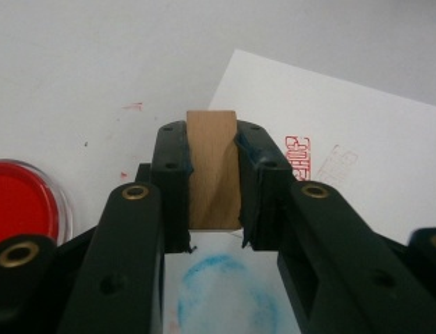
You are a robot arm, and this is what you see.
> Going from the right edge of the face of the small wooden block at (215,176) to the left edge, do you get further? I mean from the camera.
no
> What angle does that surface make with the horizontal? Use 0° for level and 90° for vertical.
12 deg
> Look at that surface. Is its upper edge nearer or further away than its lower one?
further away
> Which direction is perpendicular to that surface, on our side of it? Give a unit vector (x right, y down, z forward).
[0.15, -0.19, -0.97]
